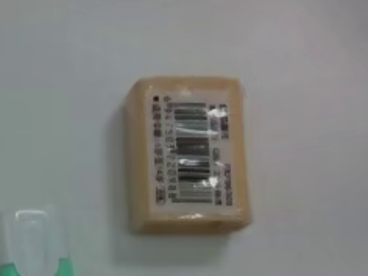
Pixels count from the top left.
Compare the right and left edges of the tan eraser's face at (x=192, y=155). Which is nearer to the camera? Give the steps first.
Normal (right, down, forward): x=0.30, y=-0.34, z=-0.89
Result: the left edge
